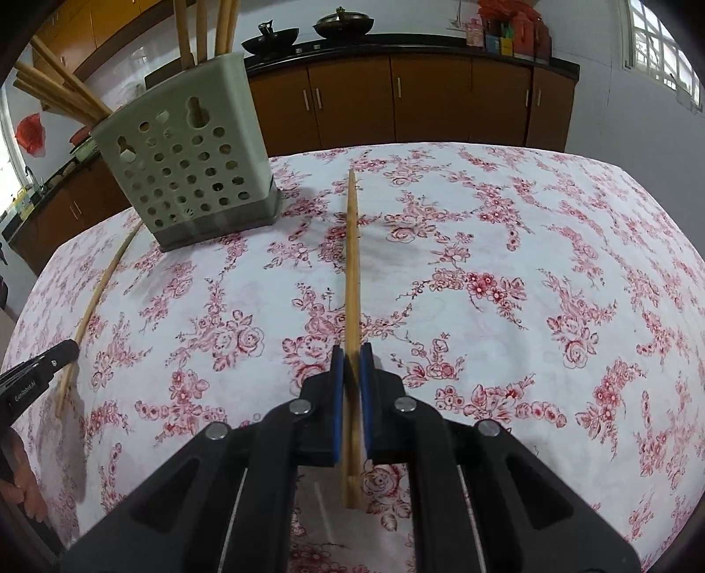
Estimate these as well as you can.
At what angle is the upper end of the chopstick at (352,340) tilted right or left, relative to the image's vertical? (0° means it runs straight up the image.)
0°
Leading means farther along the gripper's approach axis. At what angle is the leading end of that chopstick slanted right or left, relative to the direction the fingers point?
0°
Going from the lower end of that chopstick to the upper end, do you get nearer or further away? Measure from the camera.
Further away
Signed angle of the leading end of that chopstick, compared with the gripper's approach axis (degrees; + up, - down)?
34
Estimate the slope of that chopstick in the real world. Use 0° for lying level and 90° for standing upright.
1°
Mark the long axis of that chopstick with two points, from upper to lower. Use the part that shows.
(352,169) and (352,508)
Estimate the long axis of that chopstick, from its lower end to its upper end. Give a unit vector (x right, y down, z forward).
x=0.00, y=-0.75, z=0.66
